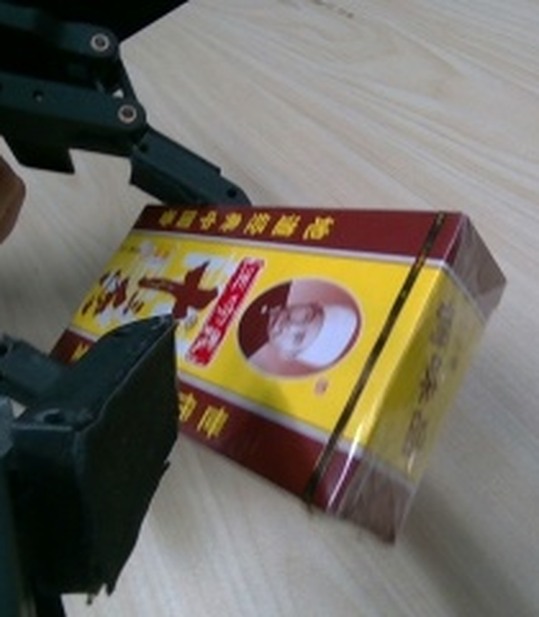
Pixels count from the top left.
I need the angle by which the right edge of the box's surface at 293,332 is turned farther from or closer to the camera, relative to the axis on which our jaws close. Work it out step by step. Normal (right, down, forward): [-0.59, -0.49, -0.65]
Line between the fingertips: [1.00, 0.01, -0.07]
Result: closer by 33 degrees
